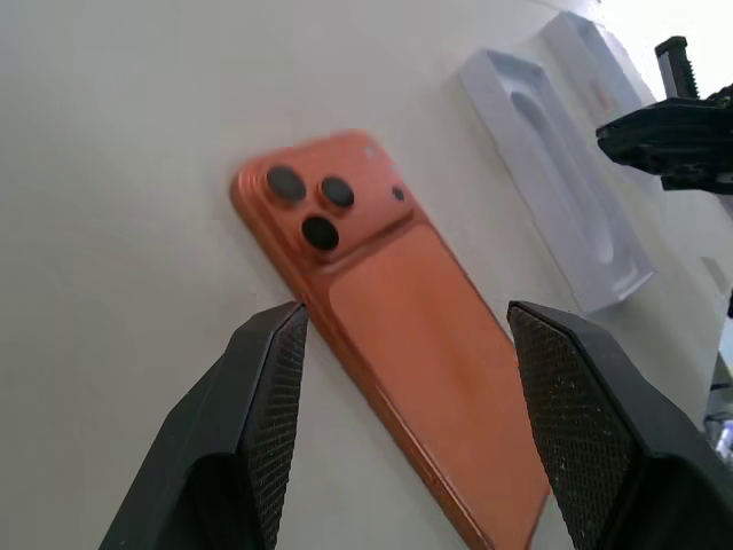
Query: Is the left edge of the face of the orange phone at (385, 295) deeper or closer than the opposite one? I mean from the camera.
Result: closer
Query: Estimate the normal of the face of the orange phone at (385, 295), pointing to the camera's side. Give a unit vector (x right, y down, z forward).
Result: [0.63, -0.35, -0.69]
